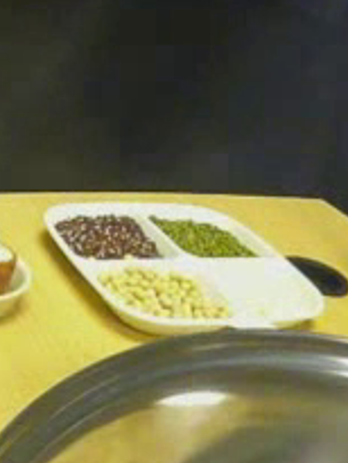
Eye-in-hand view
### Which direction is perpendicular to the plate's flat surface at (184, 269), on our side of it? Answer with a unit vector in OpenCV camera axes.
[0.22, -0.89, -0.41]

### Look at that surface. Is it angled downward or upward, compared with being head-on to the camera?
Upward.

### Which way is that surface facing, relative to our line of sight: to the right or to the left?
To the right.

